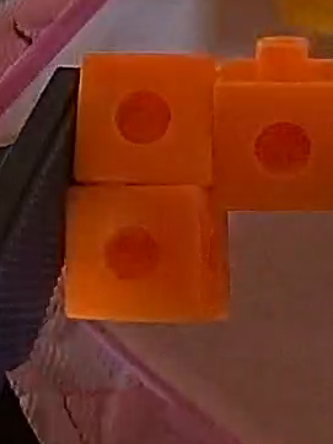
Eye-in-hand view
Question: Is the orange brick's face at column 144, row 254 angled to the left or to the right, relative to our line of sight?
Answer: Left.

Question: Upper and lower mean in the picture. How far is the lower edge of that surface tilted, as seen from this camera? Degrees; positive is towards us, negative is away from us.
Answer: -14

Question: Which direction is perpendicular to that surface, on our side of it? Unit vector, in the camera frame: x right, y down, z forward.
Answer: (-0.11, 0.19, -0.98)

